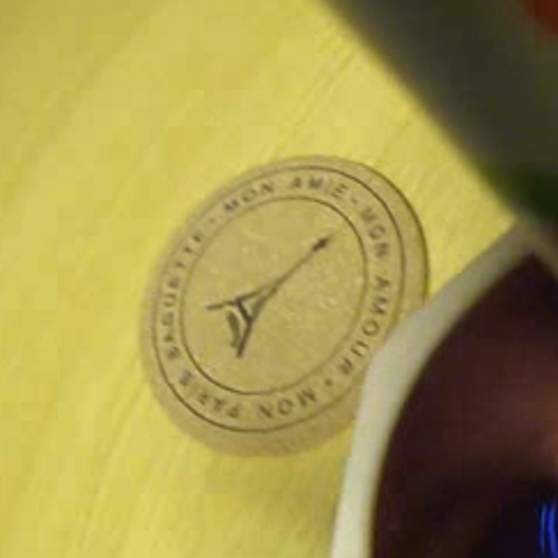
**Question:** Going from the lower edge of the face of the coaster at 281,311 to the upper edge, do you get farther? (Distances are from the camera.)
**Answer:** Yes

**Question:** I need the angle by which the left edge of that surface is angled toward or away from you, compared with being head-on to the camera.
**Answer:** Away from me by 31°

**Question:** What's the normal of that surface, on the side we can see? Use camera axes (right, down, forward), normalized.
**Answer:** x=-0.50, y=-0.34, z=-0.80

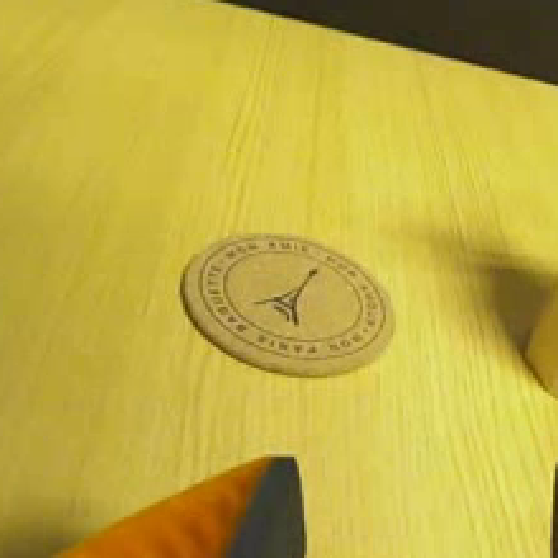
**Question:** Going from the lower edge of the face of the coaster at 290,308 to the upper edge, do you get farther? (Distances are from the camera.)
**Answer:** Yes

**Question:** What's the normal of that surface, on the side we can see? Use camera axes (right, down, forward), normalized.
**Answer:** x=0.23, y=-0.71, z=-0.67

